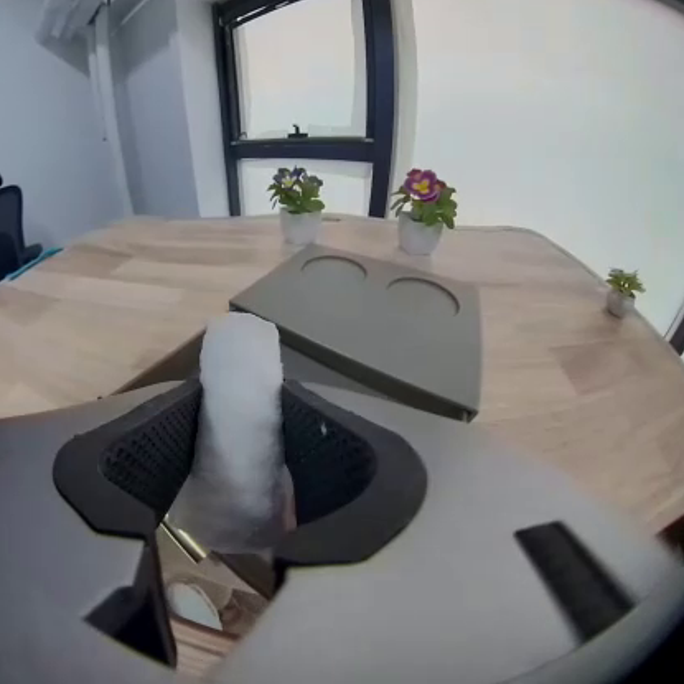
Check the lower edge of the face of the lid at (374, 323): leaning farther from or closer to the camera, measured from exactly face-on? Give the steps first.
Normal (right, down, forward): (0.14, -0.70, -0.70)
Result: closer to the camera
